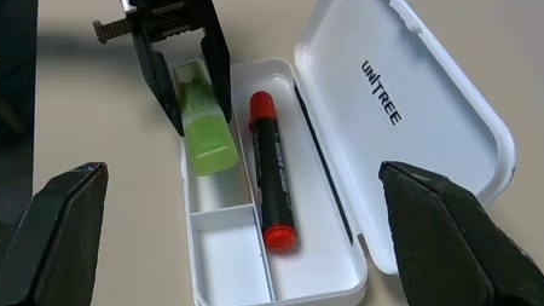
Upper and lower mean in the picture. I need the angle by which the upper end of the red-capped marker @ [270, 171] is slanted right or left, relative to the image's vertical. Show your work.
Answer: Ends: upper [257, 91]; lower [282, 252]
Result: left by 9 deg
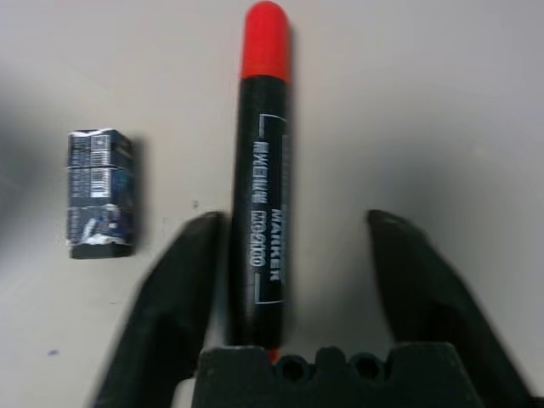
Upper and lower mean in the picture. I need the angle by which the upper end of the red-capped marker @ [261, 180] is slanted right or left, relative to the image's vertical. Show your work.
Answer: Ends: upper [267, 1]; lower [255, 349]
Result: right by 2 deg
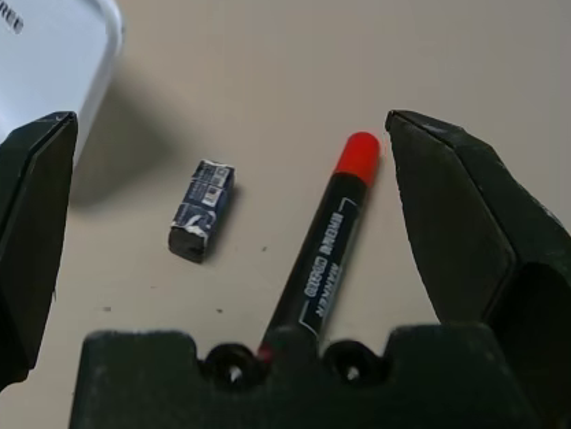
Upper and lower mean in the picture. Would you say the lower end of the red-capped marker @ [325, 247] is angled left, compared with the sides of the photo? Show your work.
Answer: Ends: lower [275, 366]; upper [372, 134]
Result: yep
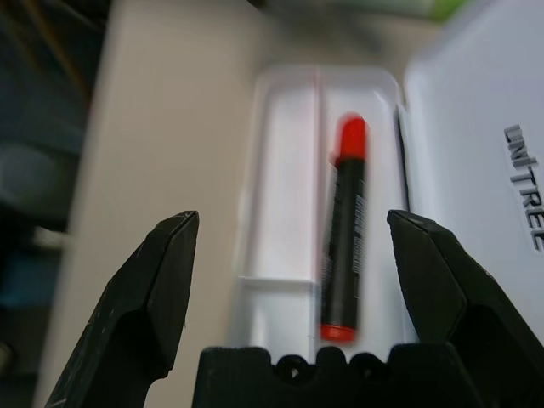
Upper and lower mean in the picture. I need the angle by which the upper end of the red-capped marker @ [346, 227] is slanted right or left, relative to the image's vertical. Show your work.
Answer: Ends: upper [354, 116]; lower [337, 342]
Result: right by 4 deg
